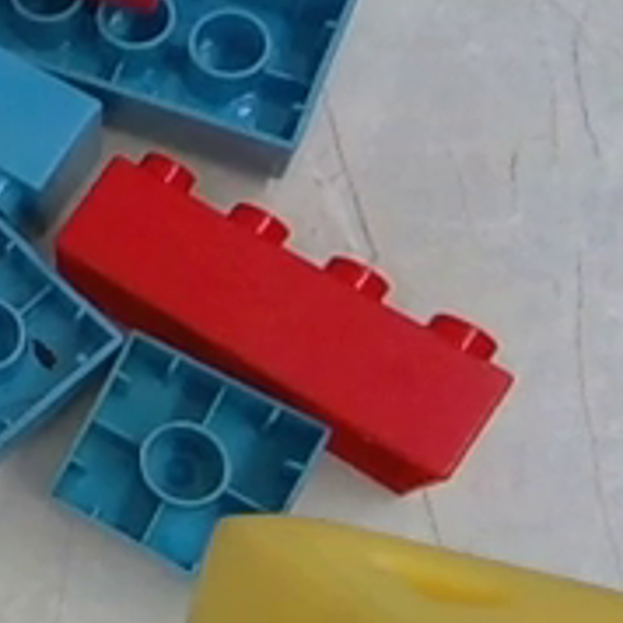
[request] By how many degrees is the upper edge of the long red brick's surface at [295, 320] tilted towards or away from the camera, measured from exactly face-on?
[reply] 10° away
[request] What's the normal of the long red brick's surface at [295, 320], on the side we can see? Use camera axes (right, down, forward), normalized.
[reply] (0.12, -0.17, -0.98)
